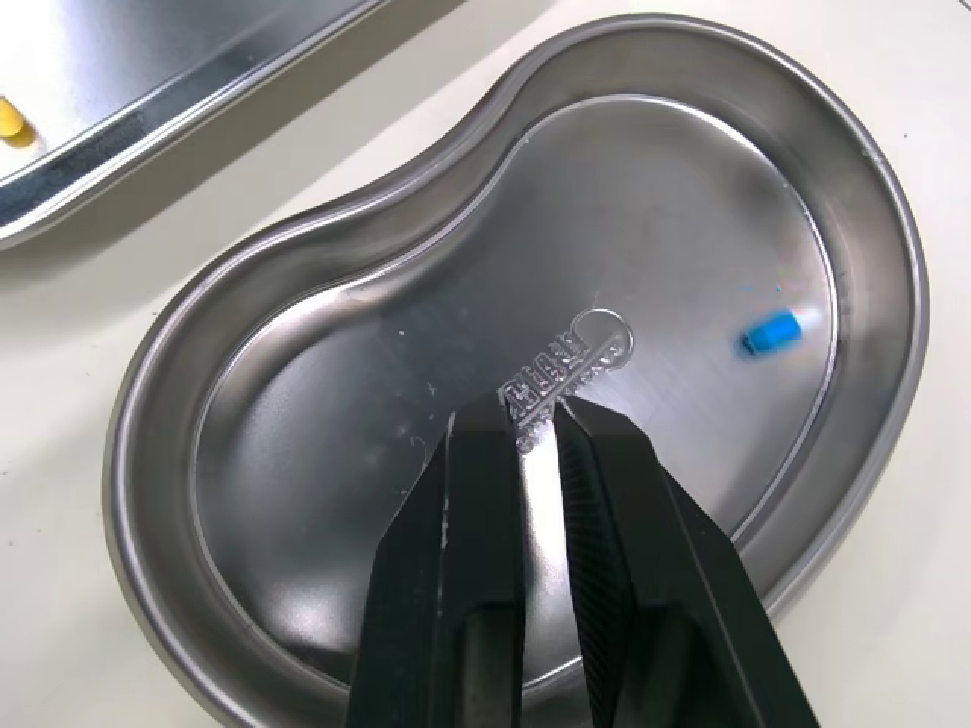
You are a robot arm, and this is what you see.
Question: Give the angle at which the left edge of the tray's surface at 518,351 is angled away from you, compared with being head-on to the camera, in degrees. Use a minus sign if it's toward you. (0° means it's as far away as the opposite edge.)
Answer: -10

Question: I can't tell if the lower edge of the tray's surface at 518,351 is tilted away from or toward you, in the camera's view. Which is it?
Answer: toward

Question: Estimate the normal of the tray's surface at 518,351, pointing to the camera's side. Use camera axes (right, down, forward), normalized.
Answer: (0.12, -0.23, -0.97)

